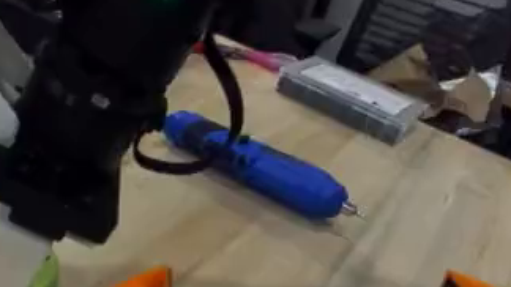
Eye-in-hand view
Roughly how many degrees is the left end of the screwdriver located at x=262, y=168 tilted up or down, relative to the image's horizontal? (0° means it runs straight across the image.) 27 degrees up.
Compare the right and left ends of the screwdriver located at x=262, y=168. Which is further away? Left.
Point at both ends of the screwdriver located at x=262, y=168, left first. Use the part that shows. x=166, y=118 and x=361, y=219
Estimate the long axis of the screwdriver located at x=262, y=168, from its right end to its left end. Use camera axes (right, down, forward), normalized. (-0.84, -0.42, 0.35)
